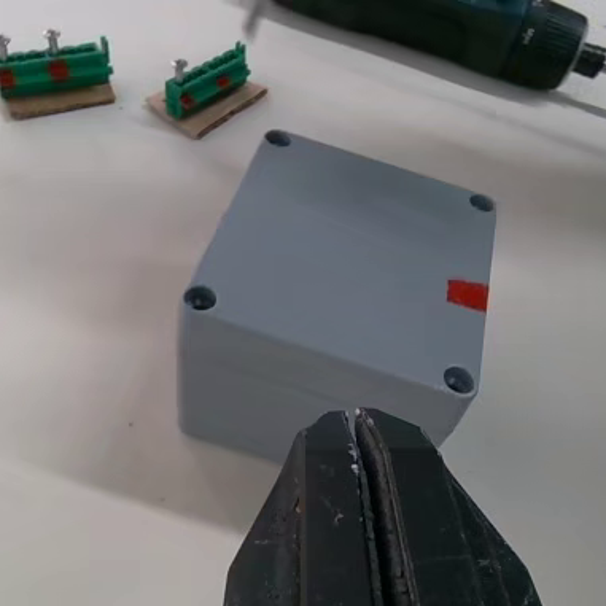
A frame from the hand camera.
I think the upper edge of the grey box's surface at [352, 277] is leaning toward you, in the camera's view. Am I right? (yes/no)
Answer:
no
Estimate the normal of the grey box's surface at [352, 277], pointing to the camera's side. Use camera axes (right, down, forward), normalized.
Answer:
[0.19, -0.65, -0.74]
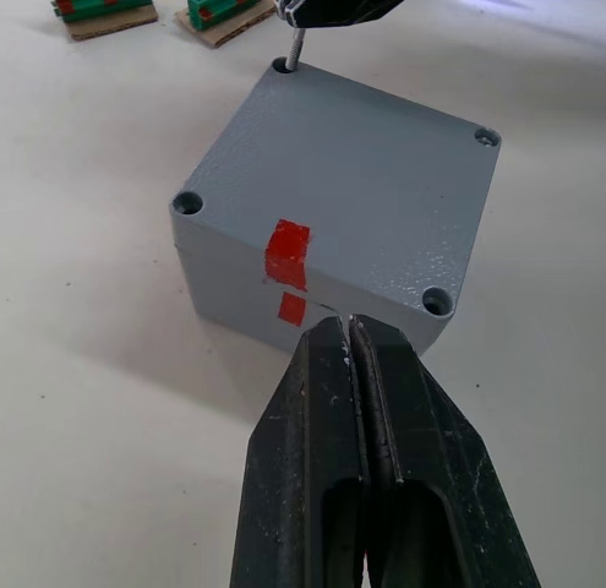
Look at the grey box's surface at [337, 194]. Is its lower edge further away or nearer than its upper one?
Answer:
nearer
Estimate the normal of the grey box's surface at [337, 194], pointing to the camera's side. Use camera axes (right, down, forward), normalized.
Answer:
[0.10, -0.46, -0.88]
